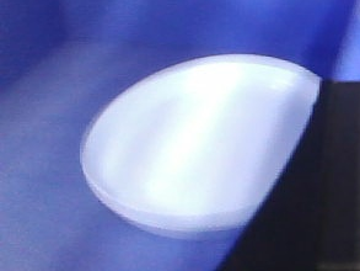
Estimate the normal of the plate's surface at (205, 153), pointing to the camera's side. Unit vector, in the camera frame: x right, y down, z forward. (-0.09, -0.70, -0.71)
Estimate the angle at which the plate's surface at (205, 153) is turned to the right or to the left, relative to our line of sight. 5° left
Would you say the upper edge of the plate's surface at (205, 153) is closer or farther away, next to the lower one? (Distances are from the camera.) farther away
